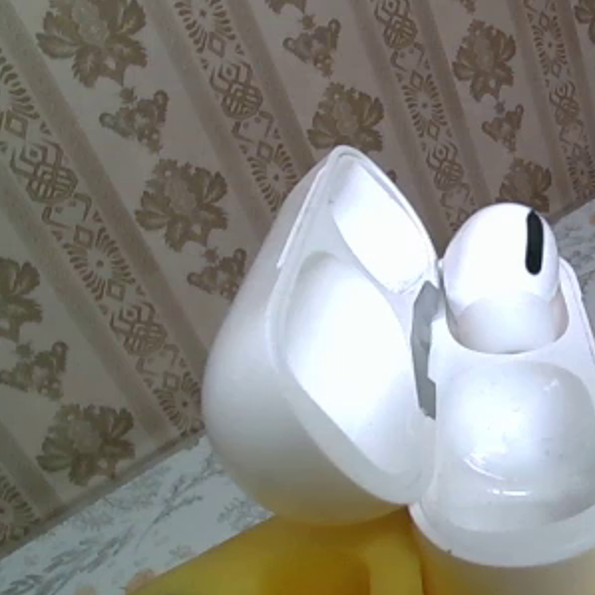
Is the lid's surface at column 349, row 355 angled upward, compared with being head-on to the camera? Yes
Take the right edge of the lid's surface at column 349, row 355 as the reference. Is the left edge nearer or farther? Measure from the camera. Nearer
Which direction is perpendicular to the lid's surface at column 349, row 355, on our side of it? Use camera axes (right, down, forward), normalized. (0.71, -0.55, -0.44)
